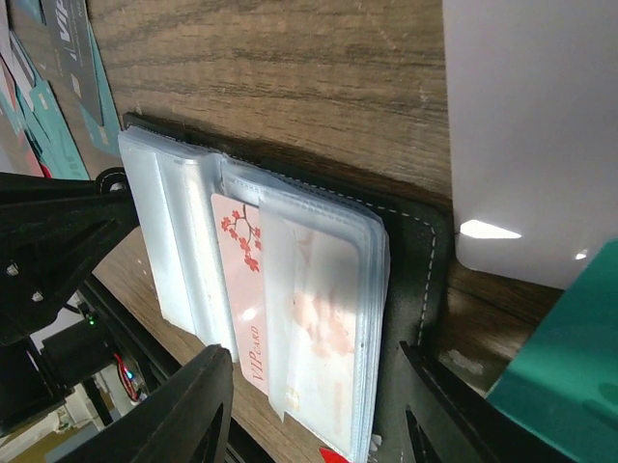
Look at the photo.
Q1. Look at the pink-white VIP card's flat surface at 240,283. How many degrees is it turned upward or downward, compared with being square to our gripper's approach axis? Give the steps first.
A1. Normal (right, down, forward): [-0.68, 0.36, -0.64]
Fingers: [0.01, -0.42, 0.91]
Result: 4 deg down.

